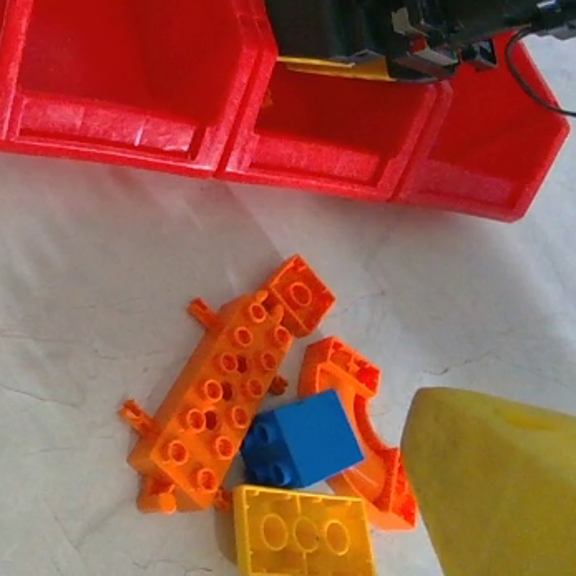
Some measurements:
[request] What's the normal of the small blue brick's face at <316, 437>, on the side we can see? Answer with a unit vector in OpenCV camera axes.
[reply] x=0.63, y=-0.35, z=-0.69
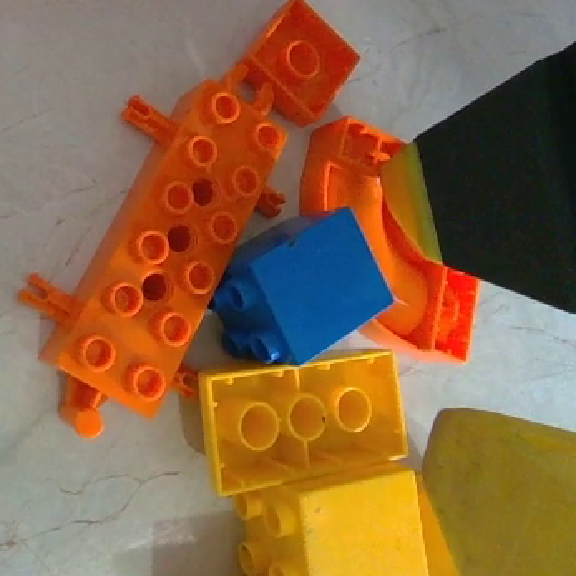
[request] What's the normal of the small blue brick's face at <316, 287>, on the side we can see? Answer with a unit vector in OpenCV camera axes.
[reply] x=0.55, y=-0.06, z=-0.84
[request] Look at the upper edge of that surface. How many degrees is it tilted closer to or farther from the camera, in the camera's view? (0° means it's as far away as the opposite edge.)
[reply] farther by 4°
